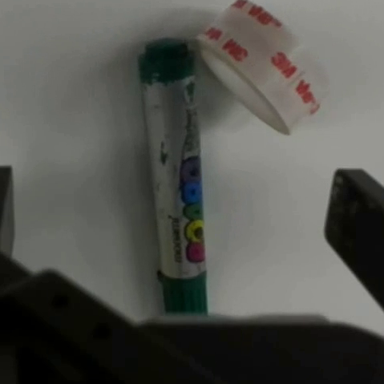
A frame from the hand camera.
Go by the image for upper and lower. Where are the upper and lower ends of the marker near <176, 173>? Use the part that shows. <166, 39> and <187, 314>
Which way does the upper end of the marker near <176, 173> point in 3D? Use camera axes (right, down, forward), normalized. [-0.05, -0.90, -0.43]
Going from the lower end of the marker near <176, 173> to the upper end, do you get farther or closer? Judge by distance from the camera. Closer.
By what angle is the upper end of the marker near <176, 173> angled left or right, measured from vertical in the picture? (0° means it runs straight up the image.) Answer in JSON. {"direction": "left", "degrees": 5}
